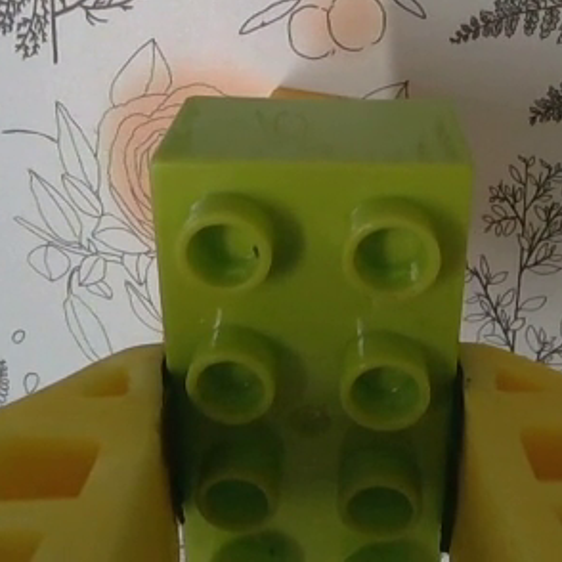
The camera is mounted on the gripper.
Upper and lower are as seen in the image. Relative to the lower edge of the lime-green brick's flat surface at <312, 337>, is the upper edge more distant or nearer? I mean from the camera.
nearer
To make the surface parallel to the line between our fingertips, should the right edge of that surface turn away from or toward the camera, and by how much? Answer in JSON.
{"turn": "away", "degrees": 2}
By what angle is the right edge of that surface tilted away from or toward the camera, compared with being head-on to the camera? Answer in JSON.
{"direction": "toward", "degrees": 1}
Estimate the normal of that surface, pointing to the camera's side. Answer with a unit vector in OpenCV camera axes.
x=-0.06, y=0.48, z=-0.88
